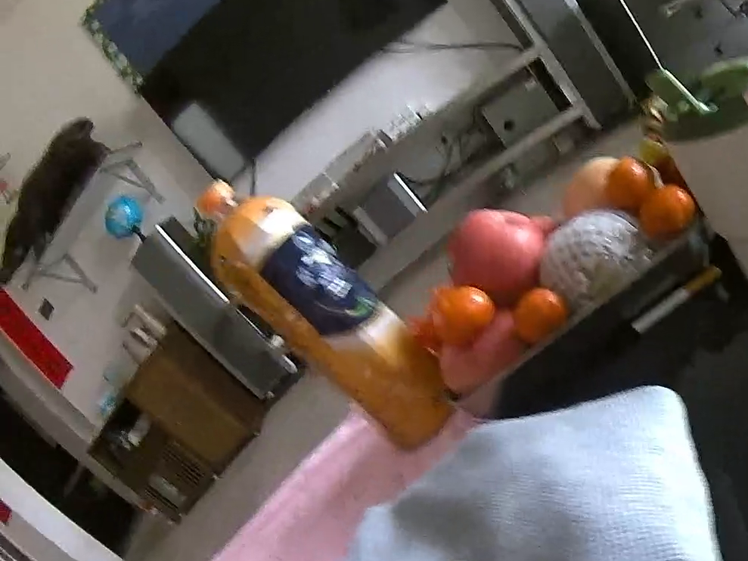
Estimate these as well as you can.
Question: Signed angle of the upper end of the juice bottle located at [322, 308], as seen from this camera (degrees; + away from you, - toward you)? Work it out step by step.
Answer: Ends: upper [209, 187]; lower [442, 426]
Axis, lower to upper (right, down, forward): x=-0.68, y=-0.72, z=-0.17
Result: -9

